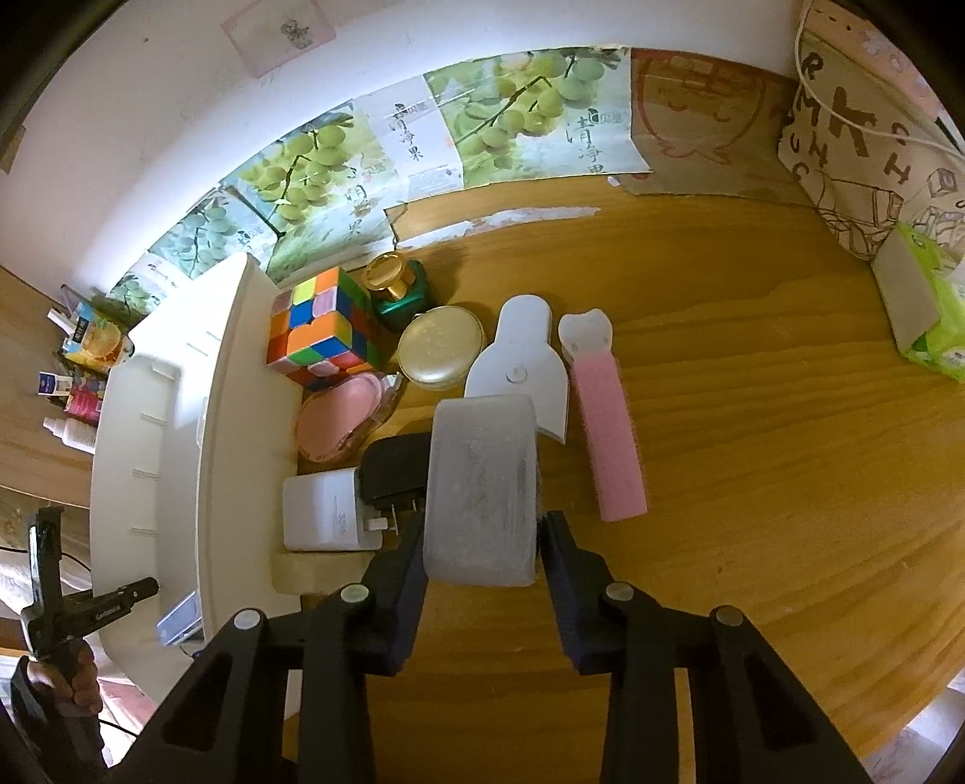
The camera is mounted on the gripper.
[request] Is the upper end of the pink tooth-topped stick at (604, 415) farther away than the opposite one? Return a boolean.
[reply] True
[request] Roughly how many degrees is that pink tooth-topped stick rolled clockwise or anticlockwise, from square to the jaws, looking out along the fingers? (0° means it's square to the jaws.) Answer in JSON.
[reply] {"direction": "anticlockwise", "degrees": 11}
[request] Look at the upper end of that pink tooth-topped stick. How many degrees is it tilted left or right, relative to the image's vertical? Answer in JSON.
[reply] {"direction": "left", "degrees": 13}
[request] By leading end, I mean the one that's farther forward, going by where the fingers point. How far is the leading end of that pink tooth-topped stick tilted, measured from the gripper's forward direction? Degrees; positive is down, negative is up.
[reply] -63
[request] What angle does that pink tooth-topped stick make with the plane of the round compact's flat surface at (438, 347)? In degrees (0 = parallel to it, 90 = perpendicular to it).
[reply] 3 degrees
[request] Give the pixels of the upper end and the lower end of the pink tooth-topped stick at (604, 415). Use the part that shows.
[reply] (576, 312) and (625, 519)
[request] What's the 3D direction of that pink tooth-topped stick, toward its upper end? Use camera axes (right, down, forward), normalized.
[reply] (-0.17, -0.94, 0.30)
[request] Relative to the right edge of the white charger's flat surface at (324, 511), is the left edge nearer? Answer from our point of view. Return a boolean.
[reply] False
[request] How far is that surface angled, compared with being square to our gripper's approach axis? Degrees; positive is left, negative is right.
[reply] 15
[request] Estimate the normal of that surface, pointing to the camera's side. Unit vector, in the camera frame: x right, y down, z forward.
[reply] (-0.24, -0.35, -0.91)
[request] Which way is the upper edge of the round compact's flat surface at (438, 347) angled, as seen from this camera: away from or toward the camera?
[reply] Away
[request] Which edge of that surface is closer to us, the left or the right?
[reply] Right
